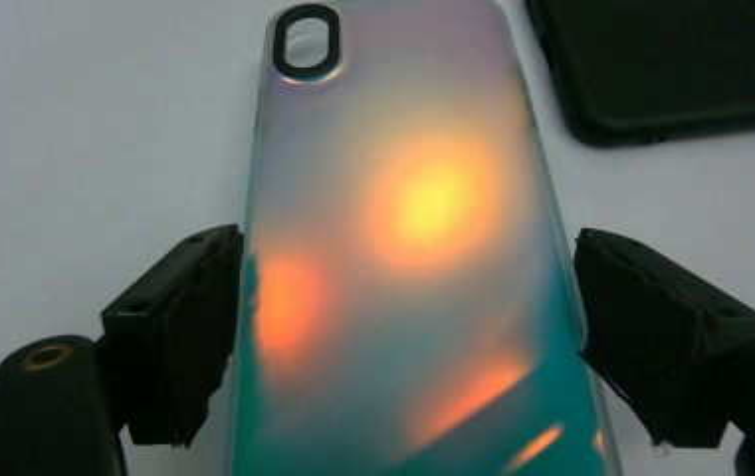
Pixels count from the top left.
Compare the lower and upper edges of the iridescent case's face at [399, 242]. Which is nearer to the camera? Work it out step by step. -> Normal (right, down, forward): [-0.01, -0.41, -0.91]
Result: The lower edge.
